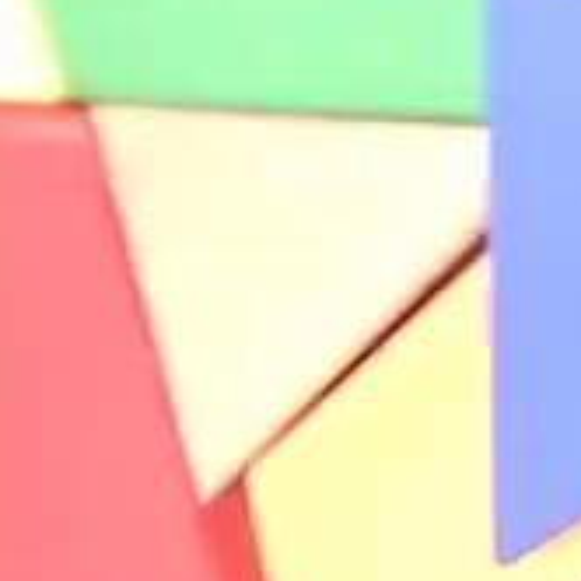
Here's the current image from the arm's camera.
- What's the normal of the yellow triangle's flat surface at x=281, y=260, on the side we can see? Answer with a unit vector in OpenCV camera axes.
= x=-0.43, y=0.46, z=-0.77
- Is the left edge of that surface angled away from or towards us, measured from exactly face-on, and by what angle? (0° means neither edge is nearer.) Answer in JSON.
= {"direction": "away", "degrees": 29}
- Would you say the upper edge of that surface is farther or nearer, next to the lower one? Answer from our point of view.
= nearer
